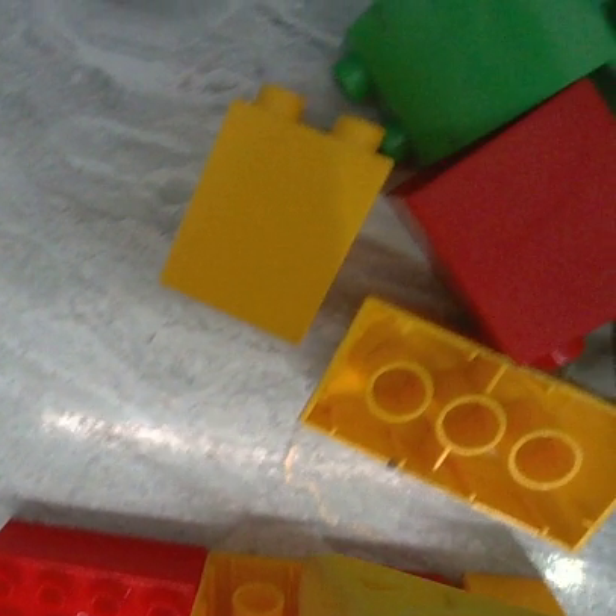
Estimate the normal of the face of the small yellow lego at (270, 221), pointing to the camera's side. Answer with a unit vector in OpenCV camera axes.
(0.00, 0.17, -0.98)
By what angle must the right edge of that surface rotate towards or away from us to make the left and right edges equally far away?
turn it away from us by 3 degrees
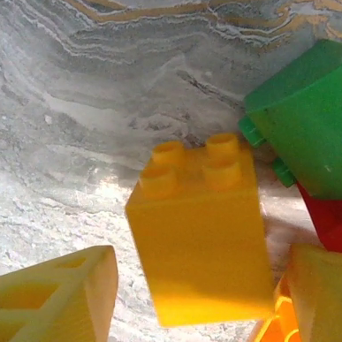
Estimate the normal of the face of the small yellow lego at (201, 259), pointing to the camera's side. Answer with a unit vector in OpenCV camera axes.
(-0.18, 0.40, -0.90)
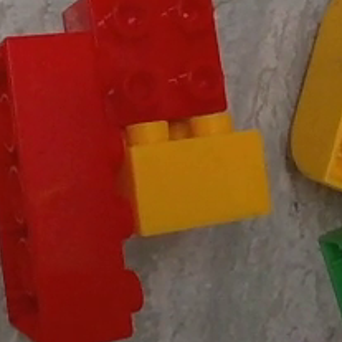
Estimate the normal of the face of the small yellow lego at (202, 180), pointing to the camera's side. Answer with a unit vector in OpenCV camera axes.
(0.45, -0.03, -0.89)
